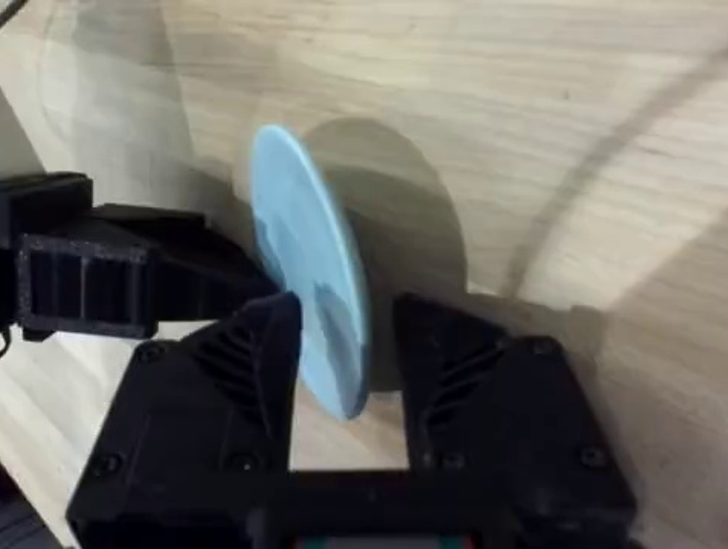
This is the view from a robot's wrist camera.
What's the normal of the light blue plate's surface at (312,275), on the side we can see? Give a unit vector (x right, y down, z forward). x=-0.91, y=0.24, z=-0.34
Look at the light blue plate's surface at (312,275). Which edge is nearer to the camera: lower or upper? The upper edge
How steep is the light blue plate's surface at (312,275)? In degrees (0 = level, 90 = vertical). 30°
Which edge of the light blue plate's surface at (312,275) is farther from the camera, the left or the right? The left edge
